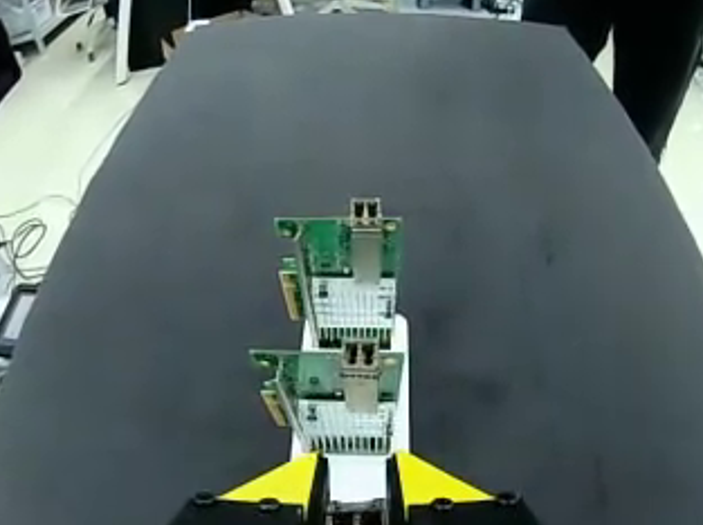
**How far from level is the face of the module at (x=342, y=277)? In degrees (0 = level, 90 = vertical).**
88 degrees

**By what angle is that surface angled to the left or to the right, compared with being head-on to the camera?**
7 degrees to the left

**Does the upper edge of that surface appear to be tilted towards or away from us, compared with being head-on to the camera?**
Towards us

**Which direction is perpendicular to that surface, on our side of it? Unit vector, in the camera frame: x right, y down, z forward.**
[-0.07, 0.76, -0.64]

